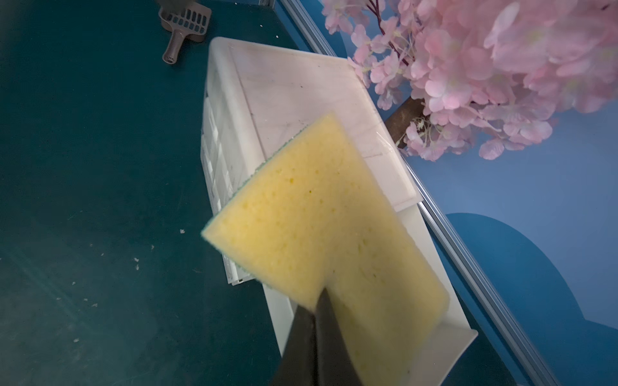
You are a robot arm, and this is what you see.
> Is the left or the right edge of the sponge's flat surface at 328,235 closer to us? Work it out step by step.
Normal (right, down, forward): x=0.52, y=-0.23, z=-0.82
Result: left
